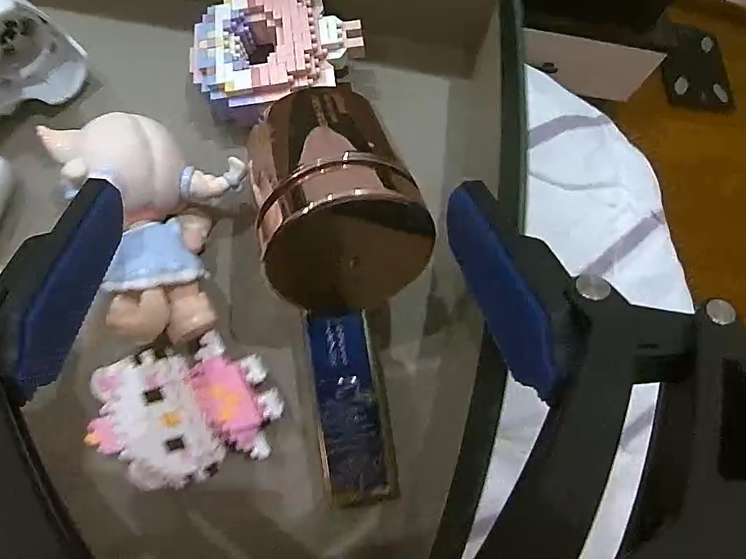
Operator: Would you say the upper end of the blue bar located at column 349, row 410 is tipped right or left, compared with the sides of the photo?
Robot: Left
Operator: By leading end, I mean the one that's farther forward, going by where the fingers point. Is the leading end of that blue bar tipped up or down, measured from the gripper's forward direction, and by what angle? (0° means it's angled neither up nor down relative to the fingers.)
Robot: 44 degrees up
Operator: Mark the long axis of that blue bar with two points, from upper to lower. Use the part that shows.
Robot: column 333, row 312 and column 365, row 505
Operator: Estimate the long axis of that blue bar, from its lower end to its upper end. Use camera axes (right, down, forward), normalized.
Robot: (-0.20, -0.98, 0.06)
